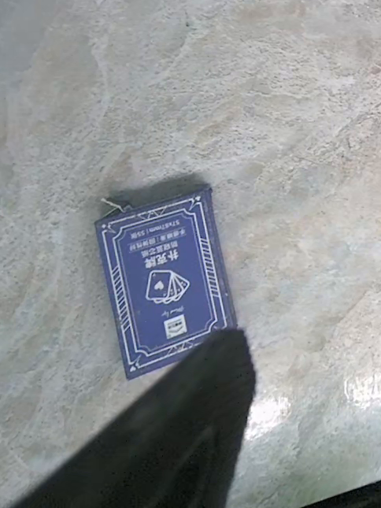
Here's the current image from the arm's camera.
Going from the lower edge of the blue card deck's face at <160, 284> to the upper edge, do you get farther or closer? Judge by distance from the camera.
closer
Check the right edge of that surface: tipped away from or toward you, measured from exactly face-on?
toward
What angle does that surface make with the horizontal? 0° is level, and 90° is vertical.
0 degrees
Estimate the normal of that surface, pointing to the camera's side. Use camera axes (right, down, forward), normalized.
[-0.11, 0.18, -0.98]
